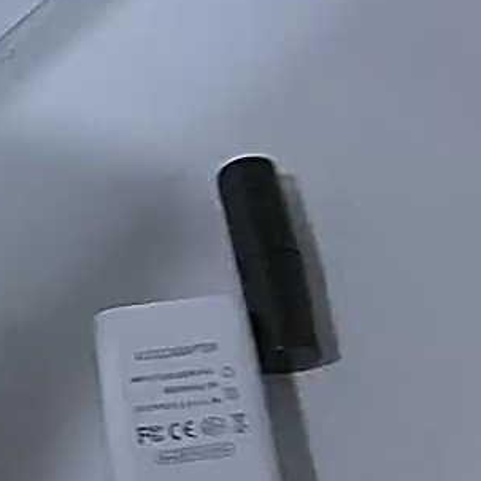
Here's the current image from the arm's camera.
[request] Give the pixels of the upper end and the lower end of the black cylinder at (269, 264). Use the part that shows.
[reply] (241, 157) and (294, 373)
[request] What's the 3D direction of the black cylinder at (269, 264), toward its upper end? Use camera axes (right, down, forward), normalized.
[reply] x=-0.21, y=-0.86, z=0.46
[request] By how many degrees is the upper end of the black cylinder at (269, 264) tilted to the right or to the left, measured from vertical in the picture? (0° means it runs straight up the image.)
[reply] 14 degrees to the left
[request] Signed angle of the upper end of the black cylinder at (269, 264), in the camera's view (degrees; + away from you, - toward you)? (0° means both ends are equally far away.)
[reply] 26
